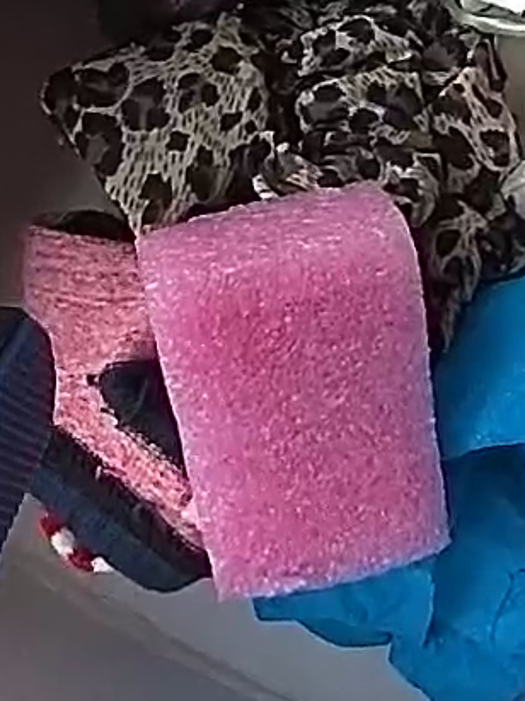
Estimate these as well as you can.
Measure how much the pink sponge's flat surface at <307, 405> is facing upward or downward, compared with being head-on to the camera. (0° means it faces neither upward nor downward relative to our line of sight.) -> 31 degrees down
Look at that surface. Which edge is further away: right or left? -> right
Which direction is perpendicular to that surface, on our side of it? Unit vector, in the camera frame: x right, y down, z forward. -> [0.20, 0.45, -0.87]
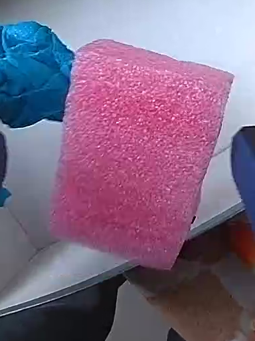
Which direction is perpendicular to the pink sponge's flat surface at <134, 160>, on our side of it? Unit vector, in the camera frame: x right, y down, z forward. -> [-0.14, 0.36, -0.92]
